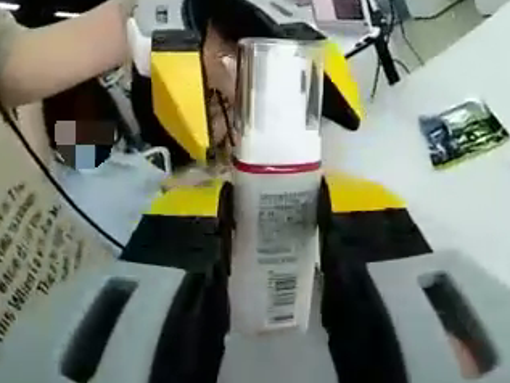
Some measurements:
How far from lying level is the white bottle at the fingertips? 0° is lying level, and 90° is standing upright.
59°
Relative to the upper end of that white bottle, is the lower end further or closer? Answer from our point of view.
further
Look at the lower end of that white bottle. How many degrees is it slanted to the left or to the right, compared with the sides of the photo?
4° to the left
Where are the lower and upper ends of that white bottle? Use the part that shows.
(266, 334) and (287, 40)
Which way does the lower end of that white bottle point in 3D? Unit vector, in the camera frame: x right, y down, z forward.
[-0.06, 0.93, 0.36]
